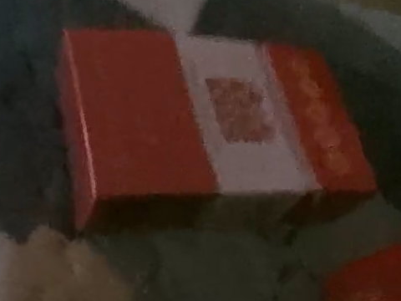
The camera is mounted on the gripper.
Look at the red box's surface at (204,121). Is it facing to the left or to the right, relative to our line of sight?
To the right
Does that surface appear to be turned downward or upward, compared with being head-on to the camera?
Upward
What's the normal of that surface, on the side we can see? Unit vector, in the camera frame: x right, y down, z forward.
(0.35, -0.52, -0.78)
